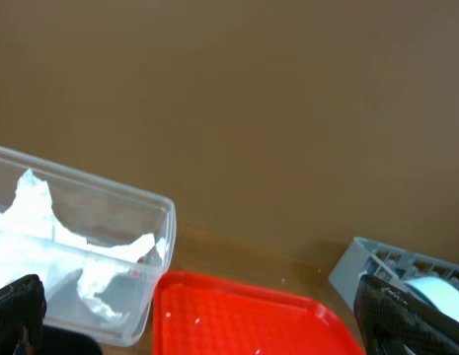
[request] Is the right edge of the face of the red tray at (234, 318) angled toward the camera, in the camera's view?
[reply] no
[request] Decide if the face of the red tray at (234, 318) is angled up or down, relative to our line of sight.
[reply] up
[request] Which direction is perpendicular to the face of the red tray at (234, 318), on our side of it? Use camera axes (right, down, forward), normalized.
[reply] [0.36, -0.90, -0.26]
